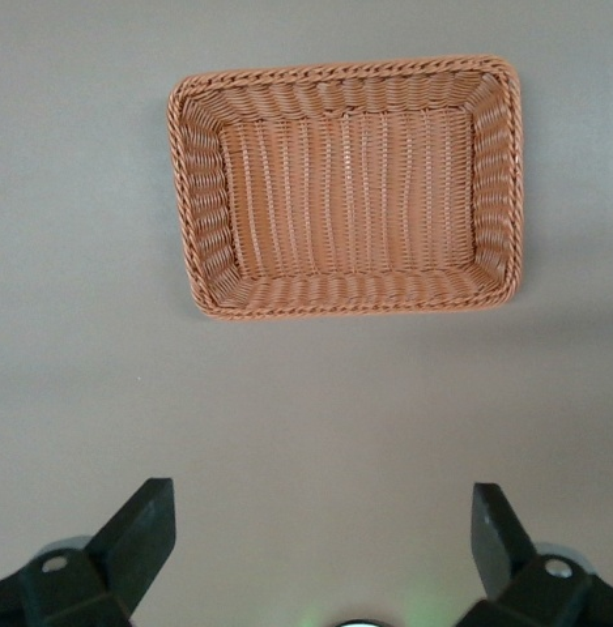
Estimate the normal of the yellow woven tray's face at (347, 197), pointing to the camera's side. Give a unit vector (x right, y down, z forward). x=-0.12, y=0.22, z=-0.97
